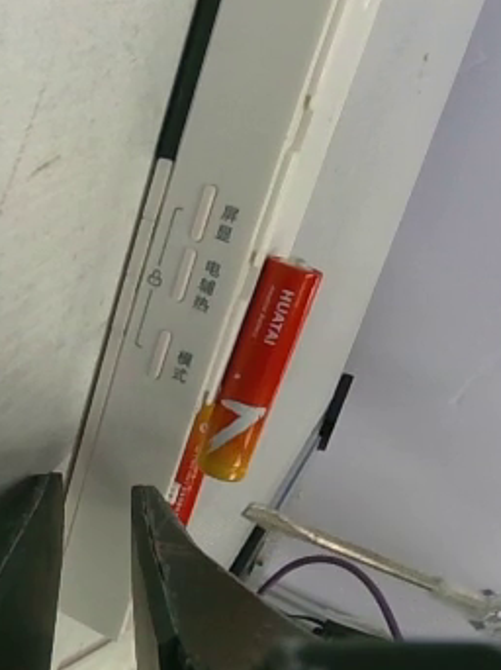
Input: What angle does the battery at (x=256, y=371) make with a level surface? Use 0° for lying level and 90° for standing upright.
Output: 1°
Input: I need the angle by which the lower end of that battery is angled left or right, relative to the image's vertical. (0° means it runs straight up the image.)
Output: Left by 20°
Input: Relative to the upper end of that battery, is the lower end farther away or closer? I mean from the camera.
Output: Farther away
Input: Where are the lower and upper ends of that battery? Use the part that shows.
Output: (x=216, y=478) and (x=296, y=260)
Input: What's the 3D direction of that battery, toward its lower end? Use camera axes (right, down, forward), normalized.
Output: (-0.31, 0.89, 0.34)
